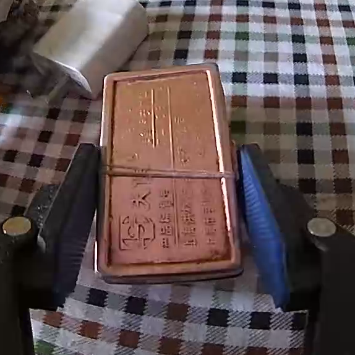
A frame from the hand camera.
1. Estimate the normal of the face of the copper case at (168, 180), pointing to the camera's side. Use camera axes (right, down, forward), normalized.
(-0.10, -0.36, -0.93)
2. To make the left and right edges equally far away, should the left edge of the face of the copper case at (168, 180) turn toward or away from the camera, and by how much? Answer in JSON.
{"turn": "toward", "degrees": 7}
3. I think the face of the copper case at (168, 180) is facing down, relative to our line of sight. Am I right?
no
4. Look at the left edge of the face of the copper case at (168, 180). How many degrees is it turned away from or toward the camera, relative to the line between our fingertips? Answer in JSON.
{"direction": "away", "degrees": 7}
